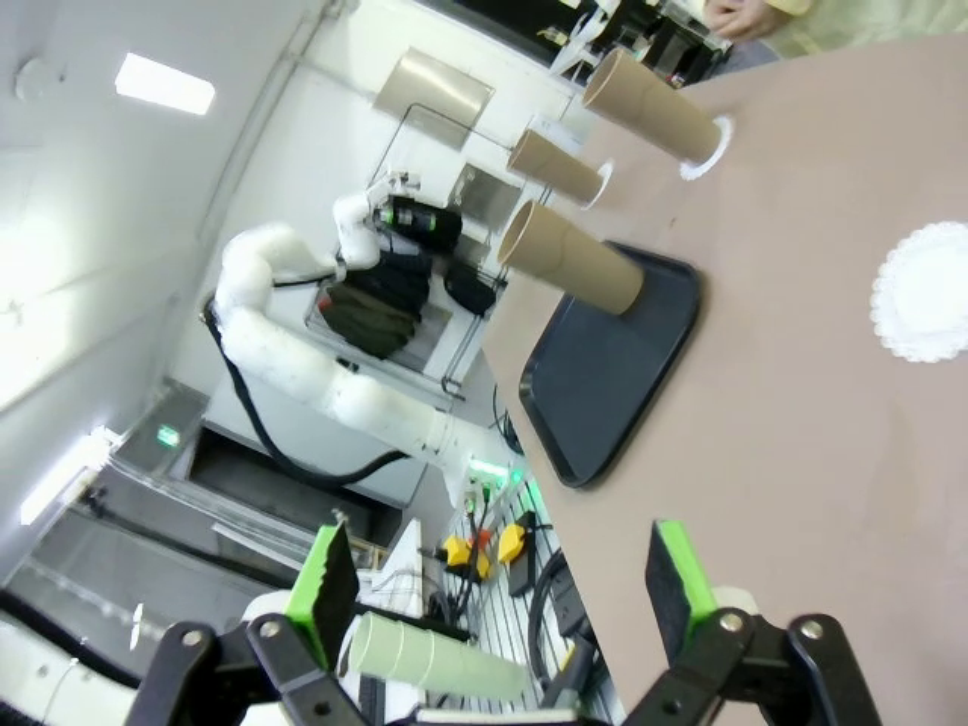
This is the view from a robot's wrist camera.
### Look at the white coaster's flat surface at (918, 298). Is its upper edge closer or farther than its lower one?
Farther

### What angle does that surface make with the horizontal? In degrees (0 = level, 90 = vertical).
0 degrees

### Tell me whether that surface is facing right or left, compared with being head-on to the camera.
Left

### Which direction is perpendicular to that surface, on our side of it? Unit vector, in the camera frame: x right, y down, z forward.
(-0.88, -0.41, -0.26)

